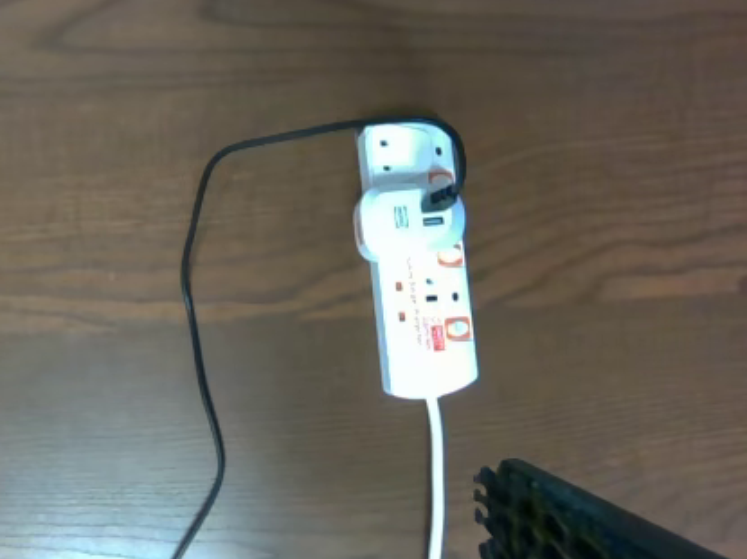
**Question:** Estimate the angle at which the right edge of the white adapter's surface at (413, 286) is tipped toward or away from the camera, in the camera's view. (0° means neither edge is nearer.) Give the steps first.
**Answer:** Normal (right, down, forward): [0.22, -0.09, -0.97]
Result: Away from the camera by 16 degrees.

